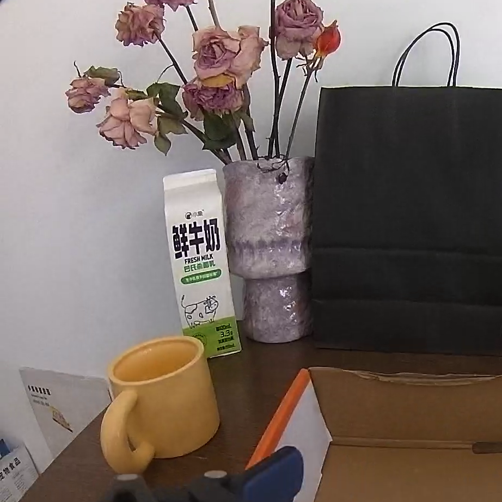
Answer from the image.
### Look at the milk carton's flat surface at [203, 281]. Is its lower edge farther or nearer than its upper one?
Farther.

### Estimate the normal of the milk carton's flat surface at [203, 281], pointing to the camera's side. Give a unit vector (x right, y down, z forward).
[0.22, 0.12, -0.97]

